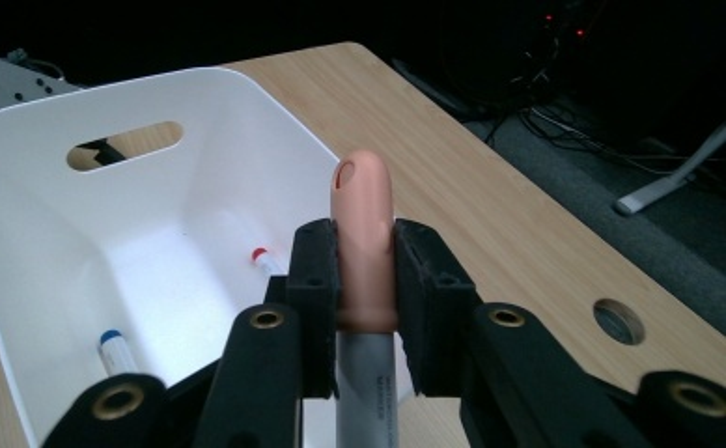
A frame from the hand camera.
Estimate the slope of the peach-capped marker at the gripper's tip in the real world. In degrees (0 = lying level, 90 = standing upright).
16°

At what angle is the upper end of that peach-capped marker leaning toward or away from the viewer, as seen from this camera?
22° away

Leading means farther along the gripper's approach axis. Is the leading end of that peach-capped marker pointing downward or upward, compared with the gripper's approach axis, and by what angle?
49° up

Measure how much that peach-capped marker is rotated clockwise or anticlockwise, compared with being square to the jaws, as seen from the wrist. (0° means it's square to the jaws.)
1° anticlockwise

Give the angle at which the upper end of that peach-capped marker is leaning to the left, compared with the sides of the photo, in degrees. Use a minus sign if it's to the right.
3

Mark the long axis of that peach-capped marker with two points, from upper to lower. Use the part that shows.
column 360, row 150 and column 369, row 333

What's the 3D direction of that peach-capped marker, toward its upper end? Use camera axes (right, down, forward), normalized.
[-0.04, -0.92, 0.40]

